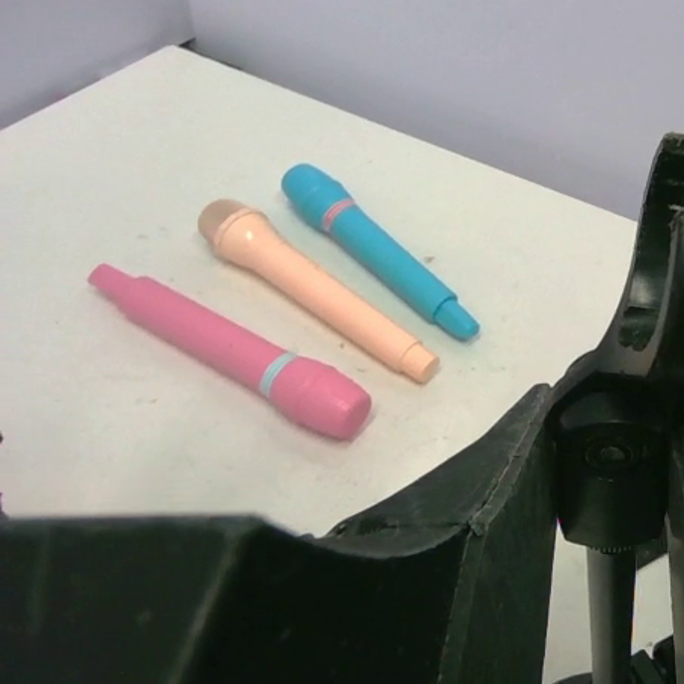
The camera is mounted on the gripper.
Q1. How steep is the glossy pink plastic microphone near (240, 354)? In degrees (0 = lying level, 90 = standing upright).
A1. 5°

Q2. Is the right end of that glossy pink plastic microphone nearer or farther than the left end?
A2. Nearer

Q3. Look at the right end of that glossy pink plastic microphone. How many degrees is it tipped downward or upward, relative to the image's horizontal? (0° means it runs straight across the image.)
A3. Downward by 29°

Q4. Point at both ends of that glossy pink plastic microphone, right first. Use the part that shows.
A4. (364, 423) and (92, 272)

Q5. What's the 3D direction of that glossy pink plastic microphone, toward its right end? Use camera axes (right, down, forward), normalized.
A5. (0.76, 0.44, -0.48)

